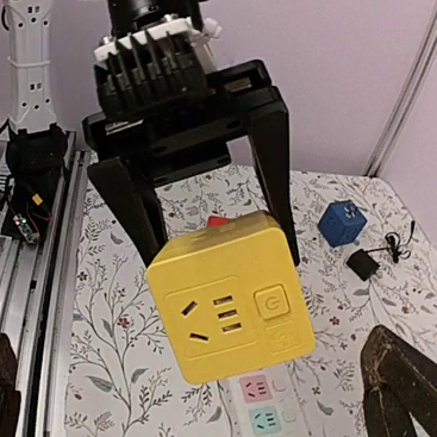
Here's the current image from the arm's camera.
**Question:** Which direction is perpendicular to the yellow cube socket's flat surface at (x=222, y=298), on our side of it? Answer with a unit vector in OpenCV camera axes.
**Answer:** (-0.02, 0.16, -0.99)

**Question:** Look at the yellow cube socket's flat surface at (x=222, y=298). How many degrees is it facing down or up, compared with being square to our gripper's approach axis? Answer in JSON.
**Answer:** {"direction": "up", "degrees": 25}

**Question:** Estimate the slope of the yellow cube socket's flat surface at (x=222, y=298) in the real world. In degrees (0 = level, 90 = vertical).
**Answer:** 59°.

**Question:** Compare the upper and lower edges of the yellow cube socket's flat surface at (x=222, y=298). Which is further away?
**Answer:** Lower.

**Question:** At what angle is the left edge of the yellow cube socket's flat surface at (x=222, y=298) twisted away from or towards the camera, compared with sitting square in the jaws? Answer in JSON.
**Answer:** {"direction": "away", "degrees": 6}

